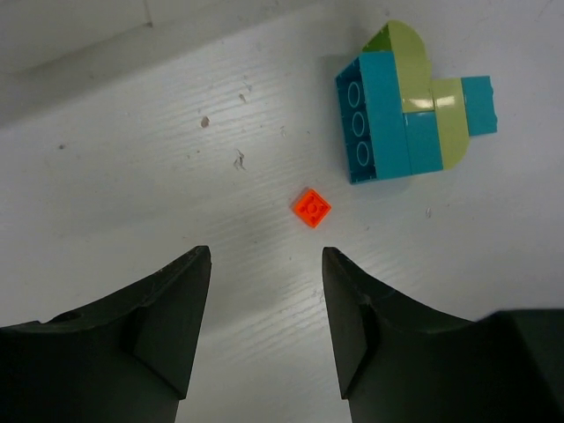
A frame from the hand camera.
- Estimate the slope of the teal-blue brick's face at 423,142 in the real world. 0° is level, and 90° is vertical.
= 1°
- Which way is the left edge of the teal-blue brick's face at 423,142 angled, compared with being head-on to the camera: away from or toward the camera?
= toward
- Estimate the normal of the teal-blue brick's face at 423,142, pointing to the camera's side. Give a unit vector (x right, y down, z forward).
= (0.23, 0.00, -0.97)
